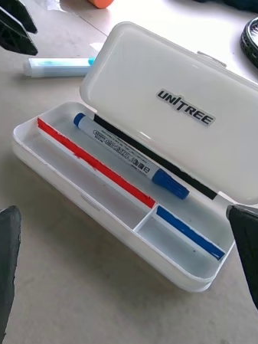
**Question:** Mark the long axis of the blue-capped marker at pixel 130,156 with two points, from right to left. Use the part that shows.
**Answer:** 187,196 and 74,117

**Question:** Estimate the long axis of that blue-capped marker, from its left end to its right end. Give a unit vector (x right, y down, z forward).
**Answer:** x=0.77, y=0.56, z=-0.31

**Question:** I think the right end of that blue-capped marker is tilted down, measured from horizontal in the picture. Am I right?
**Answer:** yes

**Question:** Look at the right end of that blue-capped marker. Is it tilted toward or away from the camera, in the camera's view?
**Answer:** toward

